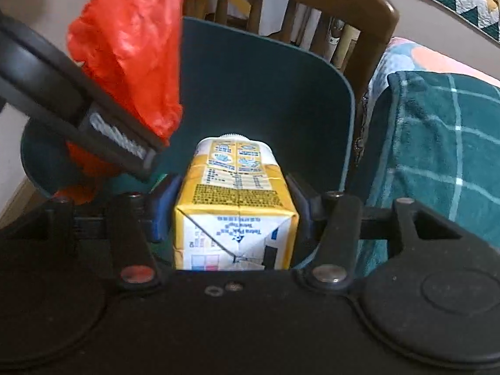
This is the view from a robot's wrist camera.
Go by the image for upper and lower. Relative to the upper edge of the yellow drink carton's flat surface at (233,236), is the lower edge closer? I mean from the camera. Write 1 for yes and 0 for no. 0
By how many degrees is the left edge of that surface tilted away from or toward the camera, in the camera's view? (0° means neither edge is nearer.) 1 degree toward
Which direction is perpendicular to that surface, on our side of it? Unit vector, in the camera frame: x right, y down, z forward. (0.06, 0.41, -0.91)
